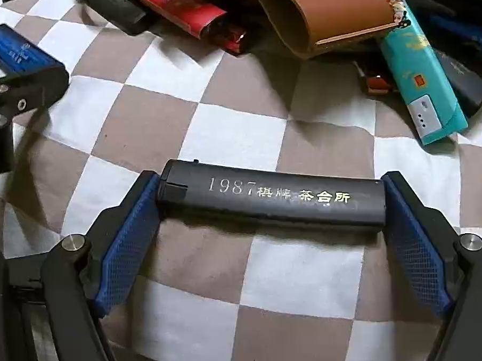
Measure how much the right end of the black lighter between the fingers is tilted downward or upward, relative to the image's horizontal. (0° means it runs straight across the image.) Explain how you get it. Ends: right (x=387, y=208); left (x=156, y=181)
Result: down by 7 degrees
